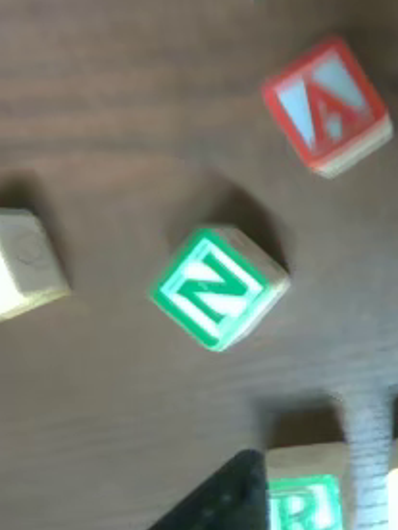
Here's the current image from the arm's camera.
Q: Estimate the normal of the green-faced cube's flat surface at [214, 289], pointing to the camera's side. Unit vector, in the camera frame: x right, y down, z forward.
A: [-0.32, 0.06, -0.94]
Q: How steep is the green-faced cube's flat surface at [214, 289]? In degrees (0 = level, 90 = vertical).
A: 1°
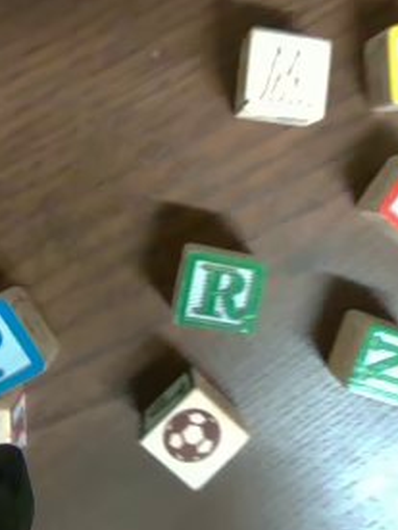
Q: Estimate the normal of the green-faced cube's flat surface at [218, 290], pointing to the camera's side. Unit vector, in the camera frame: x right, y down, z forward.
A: [0.06, 0.16, -0.99]
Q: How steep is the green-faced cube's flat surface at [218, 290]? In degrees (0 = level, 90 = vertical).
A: 2°
